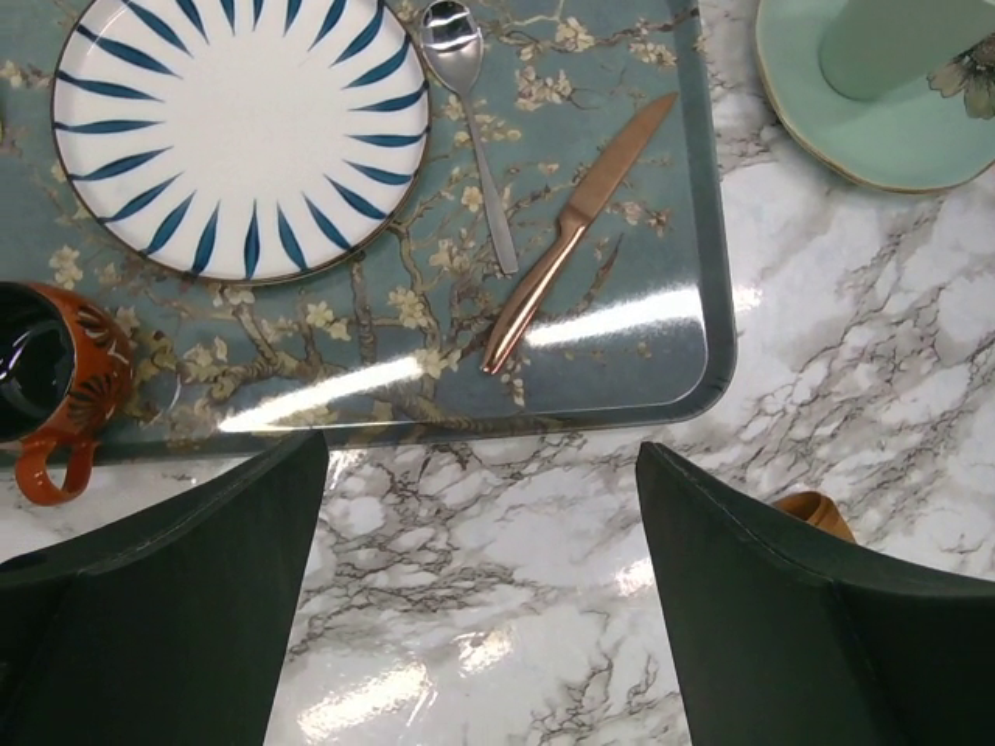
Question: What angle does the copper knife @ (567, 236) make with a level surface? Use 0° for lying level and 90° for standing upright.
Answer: 2°

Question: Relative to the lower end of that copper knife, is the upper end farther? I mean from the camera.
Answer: Yes

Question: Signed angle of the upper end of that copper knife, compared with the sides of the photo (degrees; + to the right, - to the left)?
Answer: 33

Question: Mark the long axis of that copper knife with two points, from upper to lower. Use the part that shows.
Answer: (664, 85) and (482, 369)

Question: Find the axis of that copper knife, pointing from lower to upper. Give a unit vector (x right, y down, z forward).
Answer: x=0.53, y=-0.83, z=0.16

